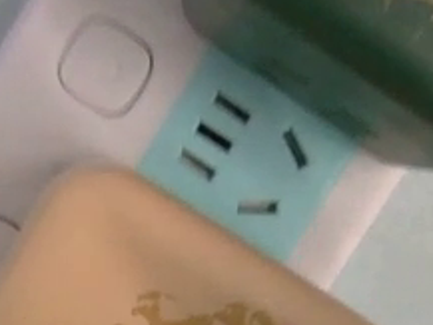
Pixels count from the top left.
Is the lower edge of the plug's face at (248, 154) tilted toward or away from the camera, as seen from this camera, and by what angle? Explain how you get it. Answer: Normal (right, down, forward): (0.01, -0.01, -1.00)
Result: 1° toward the camera
